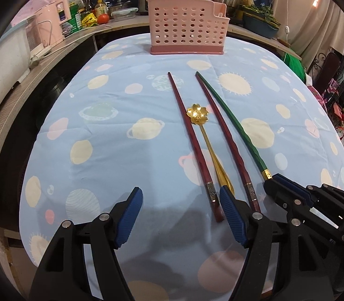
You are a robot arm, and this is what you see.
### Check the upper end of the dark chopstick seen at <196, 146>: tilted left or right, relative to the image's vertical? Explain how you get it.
Ends: upper <168, 72>; lower <220, 222>
Result: Left

